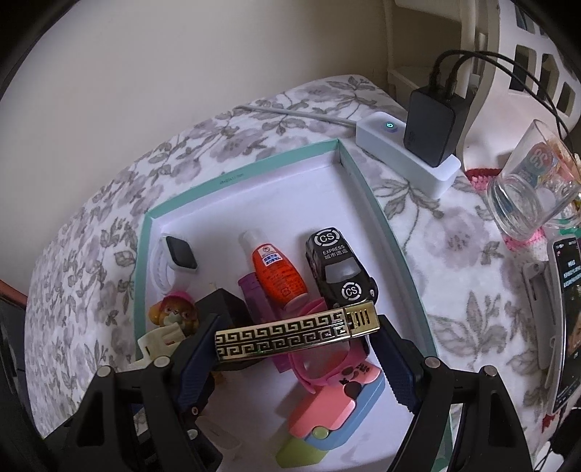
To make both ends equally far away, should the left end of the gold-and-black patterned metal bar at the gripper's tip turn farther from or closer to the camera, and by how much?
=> Turn it farther from the camera by 1°
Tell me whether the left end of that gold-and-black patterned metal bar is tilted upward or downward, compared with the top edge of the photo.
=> Downward
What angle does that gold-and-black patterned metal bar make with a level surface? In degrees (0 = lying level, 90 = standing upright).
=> 11°
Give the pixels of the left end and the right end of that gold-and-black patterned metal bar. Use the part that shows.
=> x=215, y=349 and x=377, y=313
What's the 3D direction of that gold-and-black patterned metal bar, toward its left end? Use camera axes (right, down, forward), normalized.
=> [-0.98, 0.19, -0.09]
